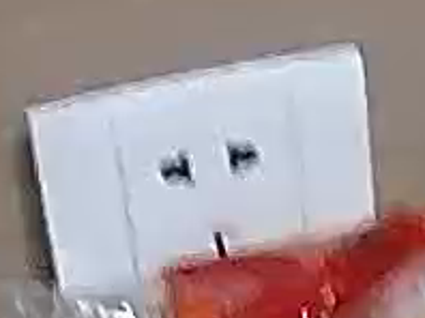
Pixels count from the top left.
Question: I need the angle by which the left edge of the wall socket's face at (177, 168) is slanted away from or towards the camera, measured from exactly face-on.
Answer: 10 deg towards

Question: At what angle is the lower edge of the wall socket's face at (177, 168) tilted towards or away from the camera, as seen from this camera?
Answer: 3 deg away

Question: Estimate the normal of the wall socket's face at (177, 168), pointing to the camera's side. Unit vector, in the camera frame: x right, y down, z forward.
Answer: (0.20, 0.05, -0.98)

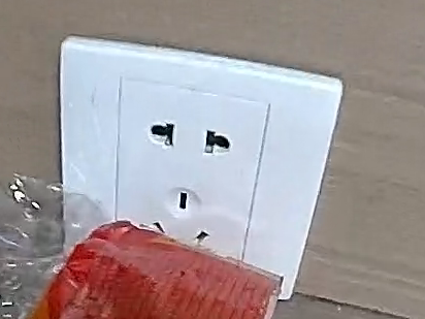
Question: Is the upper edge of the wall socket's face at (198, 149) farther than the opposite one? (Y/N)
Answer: N

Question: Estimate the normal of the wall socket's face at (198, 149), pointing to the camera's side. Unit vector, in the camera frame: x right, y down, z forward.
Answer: (-0.16, 0.43, -0.89)

